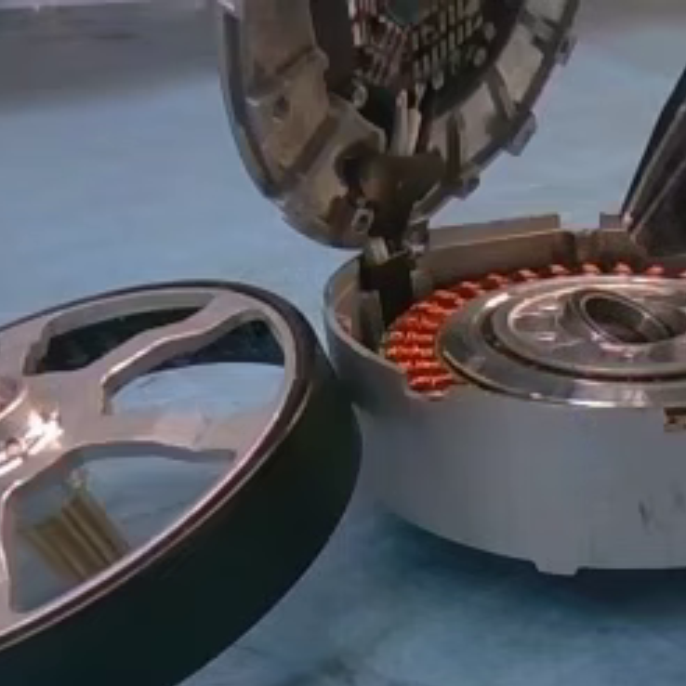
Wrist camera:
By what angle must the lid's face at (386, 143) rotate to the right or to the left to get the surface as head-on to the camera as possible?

Turn it left by 57°.

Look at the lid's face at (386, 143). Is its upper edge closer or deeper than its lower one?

Closer.

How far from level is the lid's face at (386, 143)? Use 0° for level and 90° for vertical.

84°.

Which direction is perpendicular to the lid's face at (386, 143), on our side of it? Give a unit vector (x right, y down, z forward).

x=0.80, y=0.25, z=-0.54

